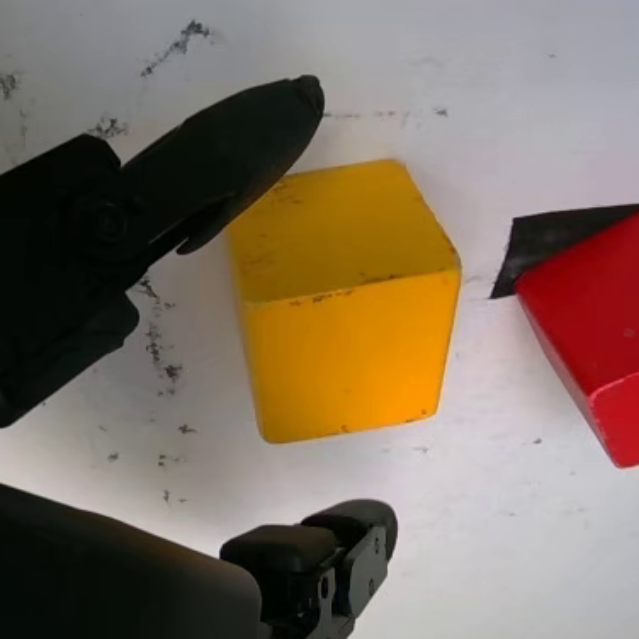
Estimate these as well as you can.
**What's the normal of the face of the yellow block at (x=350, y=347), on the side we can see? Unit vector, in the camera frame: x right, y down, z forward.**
[0.22, 0.65, -0.73]

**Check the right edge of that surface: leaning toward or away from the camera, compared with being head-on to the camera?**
Away from the camera.

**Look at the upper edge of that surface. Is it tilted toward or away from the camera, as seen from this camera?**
Toward the camera.

